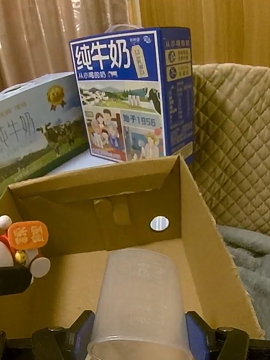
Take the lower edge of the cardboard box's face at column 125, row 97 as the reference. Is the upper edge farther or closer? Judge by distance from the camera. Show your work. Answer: Normal (right, down, forward): (-0.64, 0.45, -0.62)
Result: Closer
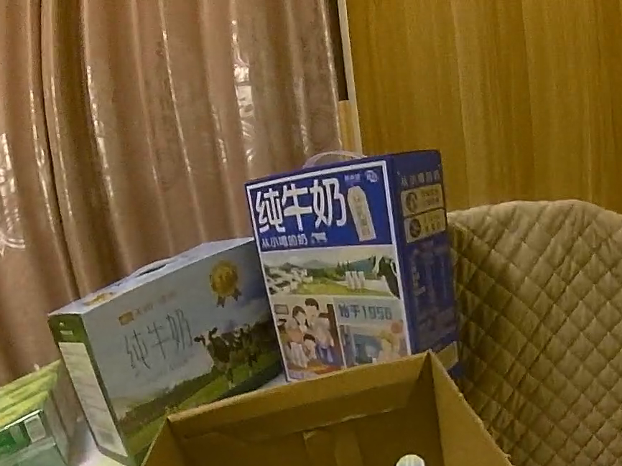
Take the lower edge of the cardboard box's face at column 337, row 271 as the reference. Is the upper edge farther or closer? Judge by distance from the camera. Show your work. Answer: Normal (right, down, forward): (-0.68, 0.22, -0.70)
Result: Closer
